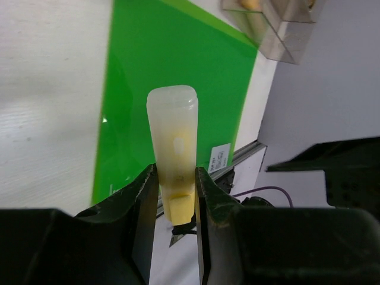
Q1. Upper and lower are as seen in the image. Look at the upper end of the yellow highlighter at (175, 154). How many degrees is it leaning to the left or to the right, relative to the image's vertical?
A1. to the left by 4 degrees

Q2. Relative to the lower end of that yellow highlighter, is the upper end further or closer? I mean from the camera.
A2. closer

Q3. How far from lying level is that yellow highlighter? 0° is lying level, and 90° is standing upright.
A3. 5 degrees

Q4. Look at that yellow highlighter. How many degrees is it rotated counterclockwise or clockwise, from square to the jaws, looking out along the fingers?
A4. counterclockwise by 1 degree

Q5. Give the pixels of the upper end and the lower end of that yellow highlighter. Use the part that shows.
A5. (171, 86) and (179, 224)

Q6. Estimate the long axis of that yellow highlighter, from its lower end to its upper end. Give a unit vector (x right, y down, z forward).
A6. (0.00, -0.75, -0.67)

